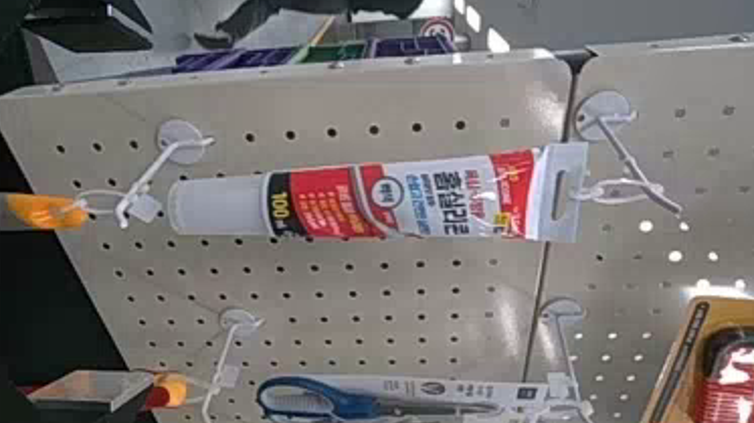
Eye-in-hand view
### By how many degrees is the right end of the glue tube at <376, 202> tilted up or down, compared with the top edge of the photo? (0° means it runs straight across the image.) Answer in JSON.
{"direction": "up", "degrees": 3}

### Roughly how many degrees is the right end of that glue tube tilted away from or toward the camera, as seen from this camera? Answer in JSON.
{"direction": "toward", "degrees": 4}

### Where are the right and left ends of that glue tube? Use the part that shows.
<588, 192> and <168, 211>

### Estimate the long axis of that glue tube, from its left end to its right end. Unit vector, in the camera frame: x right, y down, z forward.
(1.00, -0.04, -0.05)

